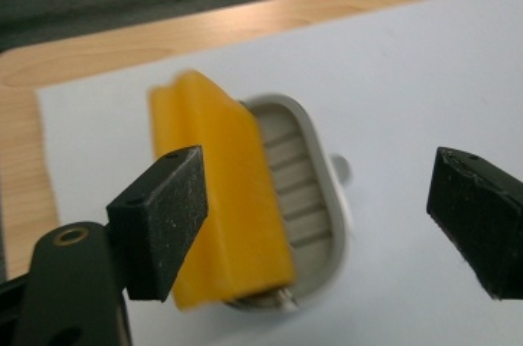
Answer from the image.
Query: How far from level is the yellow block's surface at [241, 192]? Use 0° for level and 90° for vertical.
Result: 55 degrees
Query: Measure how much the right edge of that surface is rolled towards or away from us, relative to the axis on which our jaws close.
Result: Away by 59 degrees
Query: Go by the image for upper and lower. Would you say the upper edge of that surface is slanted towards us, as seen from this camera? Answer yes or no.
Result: No
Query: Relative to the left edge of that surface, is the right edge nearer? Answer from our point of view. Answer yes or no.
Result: No
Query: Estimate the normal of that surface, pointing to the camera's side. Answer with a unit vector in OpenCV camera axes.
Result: (0.81, -0.36, -0.47)
